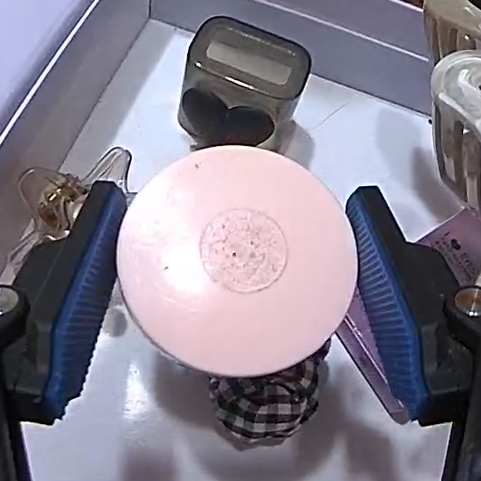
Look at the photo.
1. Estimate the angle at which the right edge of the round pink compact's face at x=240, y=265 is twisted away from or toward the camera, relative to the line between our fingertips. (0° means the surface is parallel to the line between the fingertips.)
away from the camera by 6 degrees
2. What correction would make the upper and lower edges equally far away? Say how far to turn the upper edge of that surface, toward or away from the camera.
turn it toward the camera by 13 degrees
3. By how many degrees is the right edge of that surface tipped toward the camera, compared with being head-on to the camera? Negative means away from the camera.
-8
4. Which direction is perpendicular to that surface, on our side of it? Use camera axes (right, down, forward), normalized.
[0.13, -0.27, -0.95]
